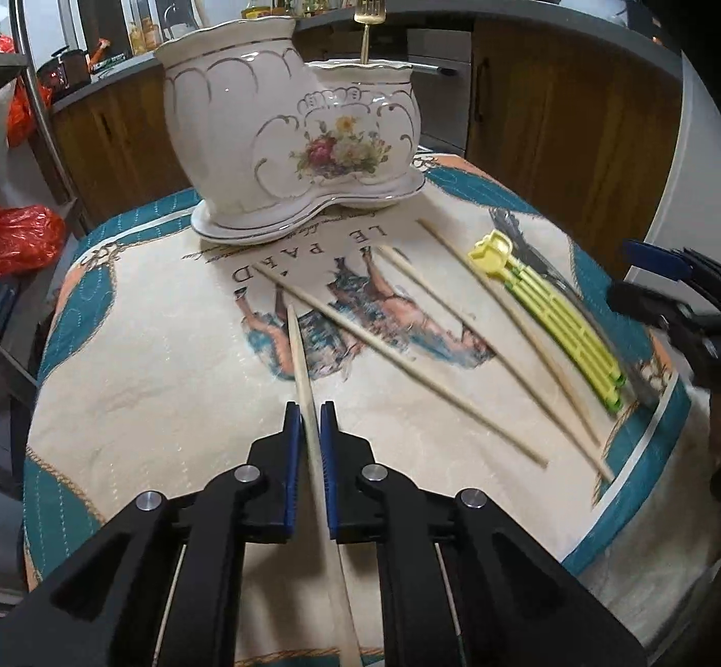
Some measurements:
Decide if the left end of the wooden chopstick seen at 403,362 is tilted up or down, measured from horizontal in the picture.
Up

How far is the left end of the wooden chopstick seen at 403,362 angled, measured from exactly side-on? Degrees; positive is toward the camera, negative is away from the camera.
-20

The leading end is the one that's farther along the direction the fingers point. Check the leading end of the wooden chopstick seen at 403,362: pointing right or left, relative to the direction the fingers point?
Left

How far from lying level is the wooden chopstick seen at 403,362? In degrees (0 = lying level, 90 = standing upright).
1°

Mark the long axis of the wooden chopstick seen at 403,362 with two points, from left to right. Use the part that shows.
252,263 and 546,465

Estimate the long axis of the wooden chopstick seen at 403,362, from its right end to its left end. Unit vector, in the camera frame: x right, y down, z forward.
x=-0.76, y=-0.51, z=0.40

